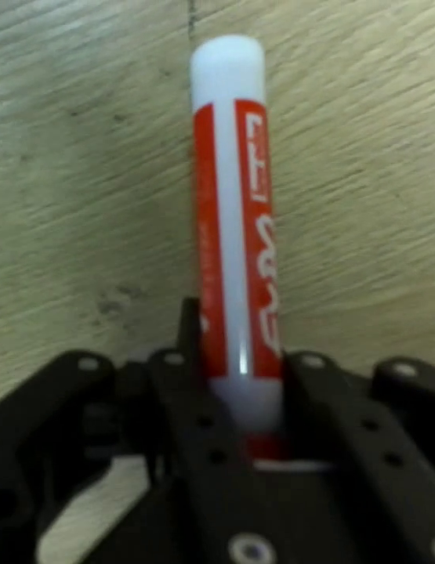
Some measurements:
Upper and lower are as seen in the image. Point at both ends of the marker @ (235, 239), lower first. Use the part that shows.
(249, 435) and (220, 36)

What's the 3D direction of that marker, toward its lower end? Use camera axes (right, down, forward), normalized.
(0.06, 0.99, -0.13)

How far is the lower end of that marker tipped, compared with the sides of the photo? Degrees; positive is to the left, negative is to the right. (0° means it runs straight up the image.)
-4

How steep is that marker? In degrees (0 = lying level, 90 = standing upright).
22°

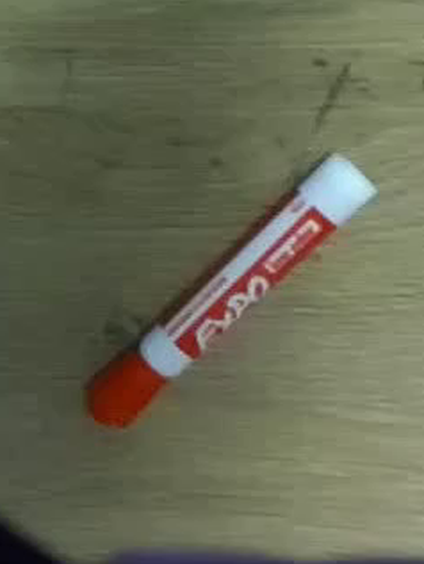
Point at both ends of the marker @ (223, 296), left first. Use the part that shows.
(93, 420) and (358, 167)

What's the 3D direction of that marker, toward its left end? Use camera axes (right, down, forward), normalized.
(-0.70, 0.70, 0.14)

